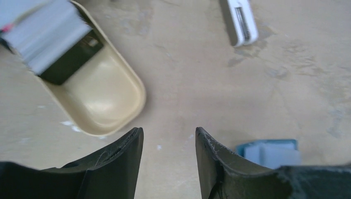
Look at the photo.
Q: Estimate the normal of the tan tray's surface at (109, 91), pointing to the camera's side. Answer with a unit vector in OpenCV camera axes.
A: (0.18, -0.07, -0.98)
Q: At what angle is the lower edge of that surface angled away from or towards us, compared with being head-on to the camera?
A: Towards us by 7 deg.
